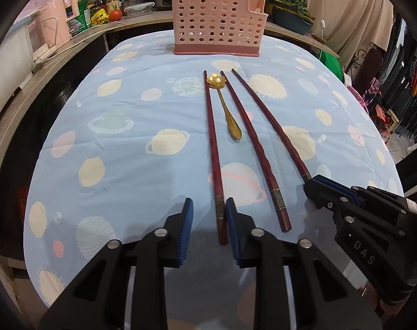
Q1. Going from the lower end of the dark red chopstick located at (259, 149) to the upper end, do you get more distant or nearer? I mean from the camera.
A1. more distant

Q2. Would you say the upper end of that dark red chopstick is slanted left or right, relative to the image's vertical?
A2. left

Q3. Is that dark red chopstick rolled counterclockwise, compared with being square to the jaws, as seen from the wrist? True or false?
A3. true

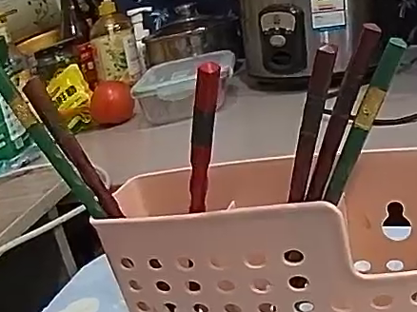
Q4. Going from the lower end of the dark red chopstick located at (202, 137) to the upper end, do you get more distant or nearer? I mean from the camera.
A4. nearer

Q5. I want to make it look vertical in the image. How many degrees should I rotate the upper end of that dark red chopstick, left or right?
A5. turn it left by 5°

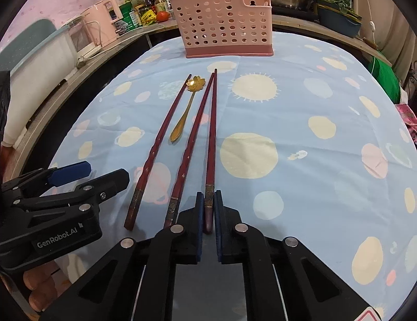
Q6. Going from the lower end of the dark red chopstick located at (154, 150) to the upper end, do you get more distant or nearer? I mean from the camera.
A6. more distant

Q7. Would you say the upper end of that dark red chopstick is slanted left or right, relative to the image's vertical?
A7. right

